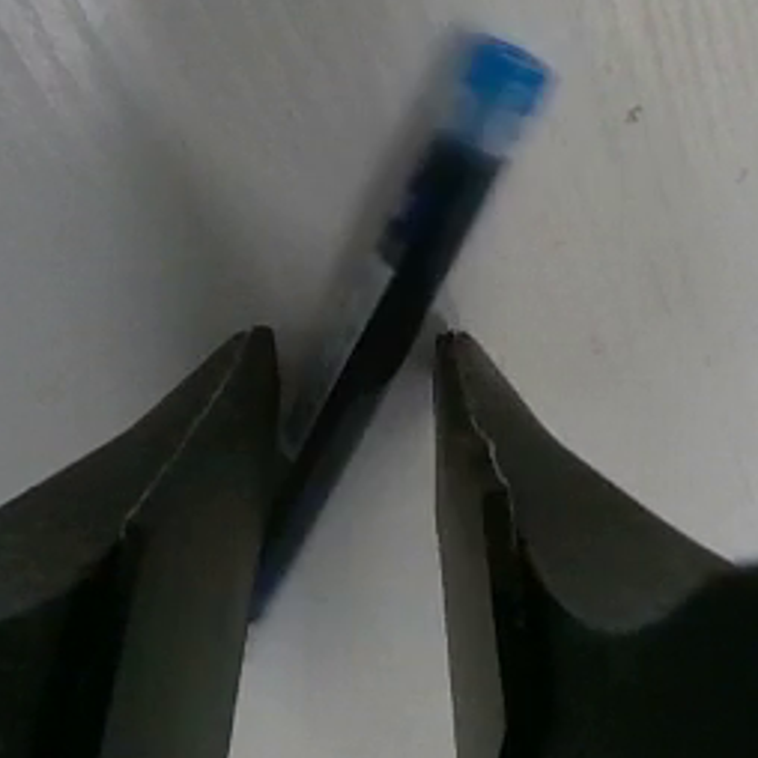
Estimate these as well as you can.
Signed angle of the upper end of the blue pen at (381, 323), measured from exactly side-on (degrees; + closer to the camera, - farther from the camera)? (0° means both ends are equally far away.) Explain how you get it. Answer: Ends: upper (515, 46); lower (243, 610)
Axis, lower to upper (right, down, forward): [0.39, -0.79, -0.48]
Result: 28
